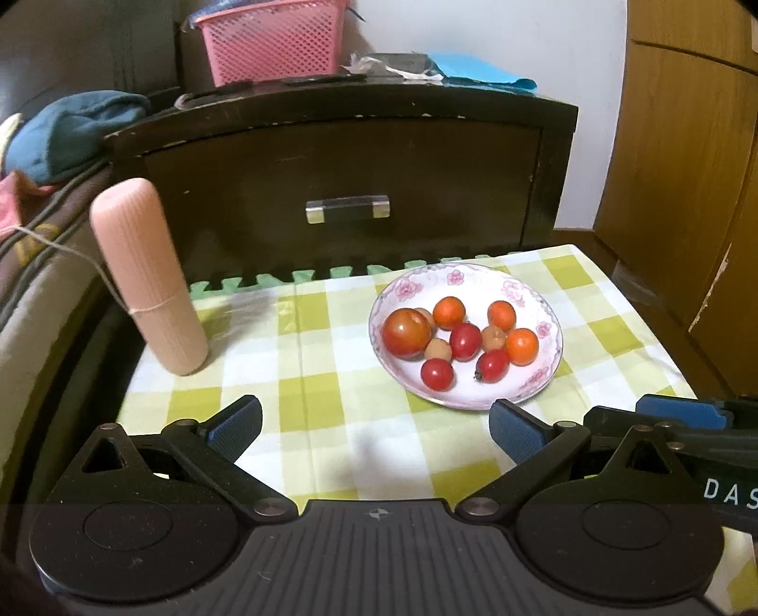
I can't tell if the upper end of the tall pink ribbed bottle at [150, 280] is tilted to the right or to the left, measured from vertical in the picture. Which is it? left
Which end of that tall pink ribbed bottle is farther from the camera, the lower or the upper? lower
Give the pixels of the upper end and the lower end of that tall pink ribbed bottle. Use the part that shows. [116, 184] and [194, 372]
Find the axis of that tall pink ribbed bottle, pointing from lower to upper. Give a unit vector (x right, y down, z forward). [0.02, -0.75, -0.66]
